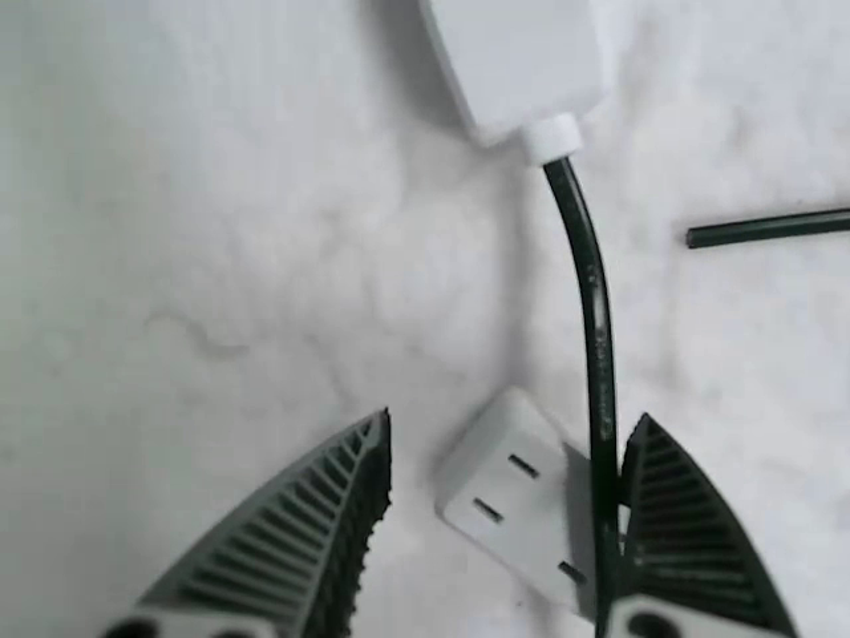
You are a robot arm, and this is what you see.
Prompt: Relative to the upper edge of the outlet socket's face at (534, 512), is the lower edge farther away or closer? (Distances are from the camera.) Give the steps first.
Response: Normal (right, down, forward): [-0.20, 0.14, -0.97]
Result: farther away

